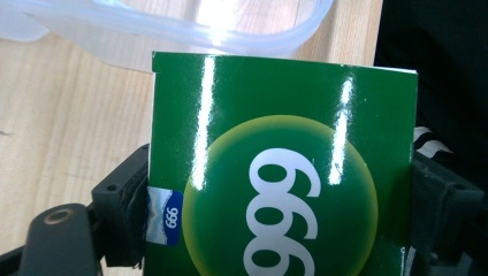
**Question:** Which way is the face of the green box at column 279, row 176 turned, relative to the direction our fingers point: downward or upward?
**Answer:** Up

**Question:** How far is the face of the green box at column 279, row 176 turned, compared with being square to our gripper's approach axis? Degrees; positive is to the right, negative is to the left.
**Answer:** -1

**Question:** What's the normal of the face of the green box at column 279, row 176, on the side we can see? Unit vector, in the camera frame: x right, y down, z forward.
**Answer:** (-0.01, 0.03, -1.00)

